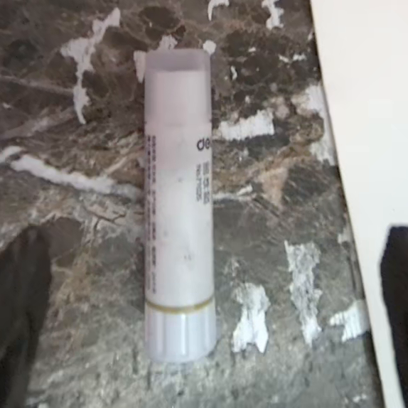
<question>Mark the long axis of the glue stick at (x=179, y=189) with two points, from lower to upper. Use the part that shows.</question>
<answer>(x=179, y=363) and (x=179, y=47)</answer>
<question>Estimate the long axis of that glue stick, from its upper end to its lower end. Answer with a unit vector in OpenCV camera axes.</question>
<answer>(0.01, 0.97, 0.23)</answer>
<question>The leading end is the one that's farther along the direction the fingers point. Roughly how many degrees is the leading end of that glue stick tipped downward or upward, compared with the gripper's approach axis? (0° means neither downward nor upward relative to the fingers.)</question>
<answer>Upward by 53 degrees</answer>
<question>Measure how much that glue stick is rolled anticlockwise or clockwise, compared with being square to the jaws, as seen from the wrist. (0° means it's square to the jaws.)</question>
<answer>Anticlockwise by 1 degree</answer>
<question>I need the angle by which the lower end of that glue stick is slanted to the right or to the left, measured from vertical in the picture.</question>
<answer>0 degrees</answer>
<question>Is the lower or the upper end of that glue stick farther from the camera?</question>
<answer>The lower end</answer>
